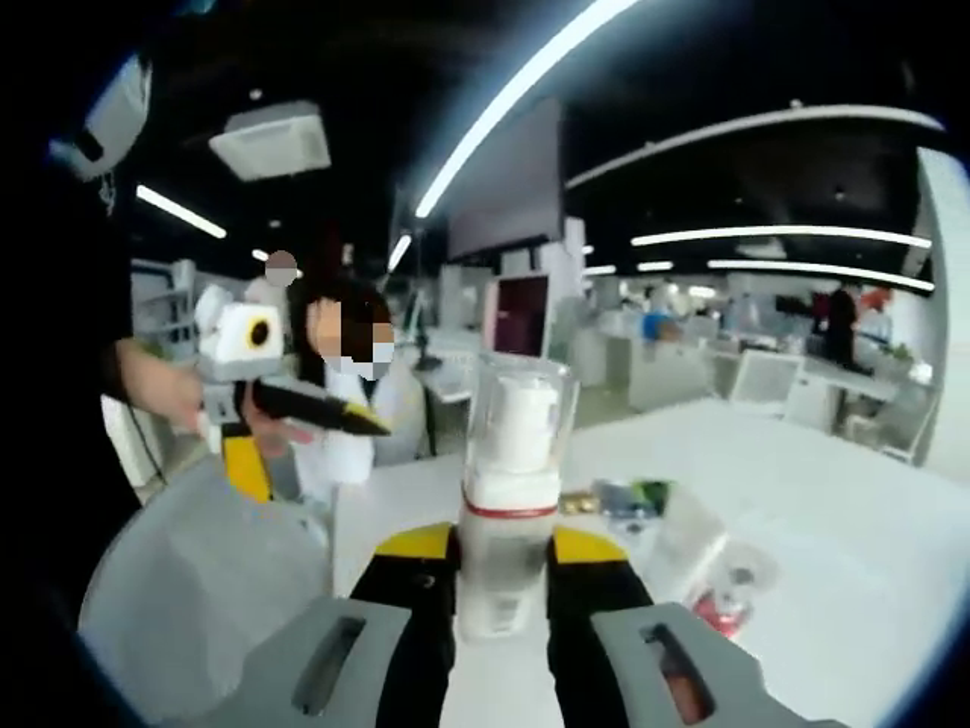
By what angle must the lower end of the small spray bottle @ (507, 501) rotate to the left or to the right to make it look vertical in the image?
turn it 7 degrees to the right
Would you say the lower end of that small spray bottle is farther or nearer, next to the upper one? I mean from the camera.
farther
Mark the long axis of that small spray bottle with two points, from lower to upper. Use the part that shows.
(488, 642) and (524, 356)
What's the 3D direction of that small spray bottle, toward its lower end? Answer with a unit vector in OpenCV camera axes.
x=-0.08, y=0.98, z=0.18
